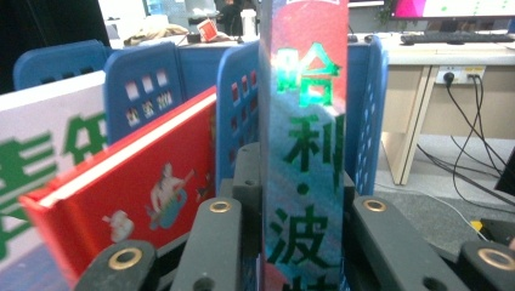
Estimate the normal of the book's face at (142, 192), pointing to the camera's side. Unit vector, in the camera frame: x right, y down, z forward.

(0.93, 0.16, -0.33)

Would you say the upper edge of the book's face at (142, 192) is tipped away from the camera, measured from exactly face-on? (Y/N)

N

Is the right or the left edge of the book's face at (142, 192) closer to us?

Left

